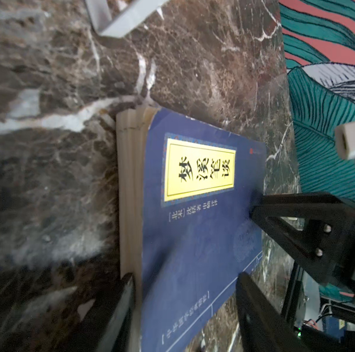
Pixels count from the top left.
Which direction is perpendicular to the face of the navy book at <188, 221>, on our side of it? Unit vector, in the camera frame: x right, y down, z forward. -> x=0.76, y=0.05, z=-0.65
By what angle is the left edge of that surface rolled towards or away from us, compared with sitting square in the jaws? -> 51 degrees towards us.
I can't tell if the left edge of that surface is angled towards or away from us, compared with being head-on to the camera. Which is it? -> Towards us.
